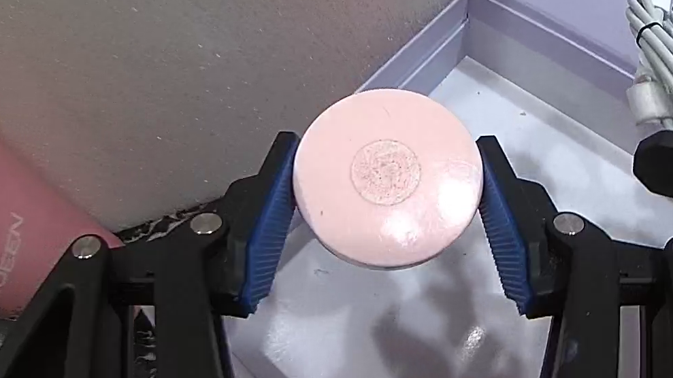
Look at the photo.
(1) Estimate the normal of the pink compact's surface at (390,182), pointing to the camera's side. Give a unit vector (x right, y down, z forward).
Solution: (-0.11, -0.27, -0.96)
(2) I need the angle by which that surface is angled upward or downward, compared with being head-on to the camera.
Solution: Up by 16 degrees
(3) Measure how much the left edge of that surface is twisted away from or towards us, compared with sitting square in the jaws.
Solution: Away by 1 degree
